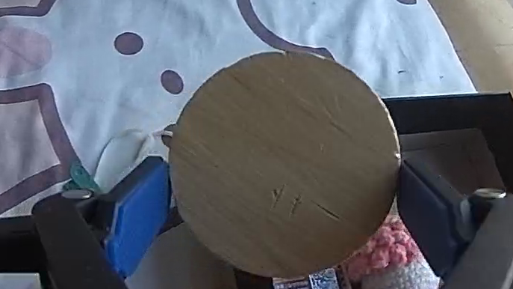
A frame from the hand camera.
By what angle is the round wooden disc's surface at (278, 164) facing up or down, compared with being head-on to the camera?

6° up

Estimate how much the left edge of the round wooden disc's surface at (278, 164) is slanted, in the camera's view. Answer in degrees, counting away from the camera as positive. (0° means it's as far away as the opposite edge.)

3

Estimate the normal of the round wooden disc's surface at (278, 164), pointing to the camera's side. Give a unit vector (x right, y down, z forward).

(-0.10, -0.15, -0.98)

